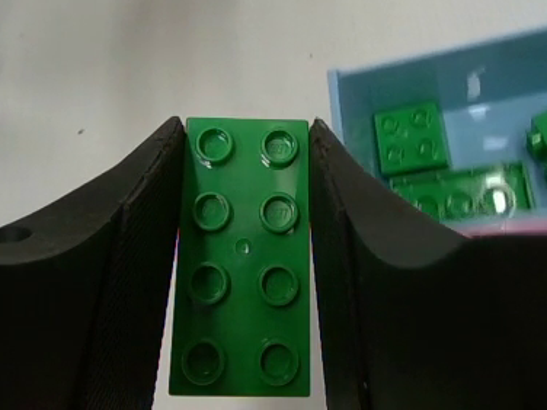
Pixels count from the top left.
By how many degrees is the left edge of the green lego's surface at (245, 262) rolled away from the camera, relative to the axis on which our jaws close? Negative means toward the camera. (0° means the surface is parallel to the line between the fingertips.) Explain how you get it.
Normal (right, down, forward): (0.03, -0.11, -0.99)
Line between the fingertips: (1.00, 0.01, 0.01)
Result: -1
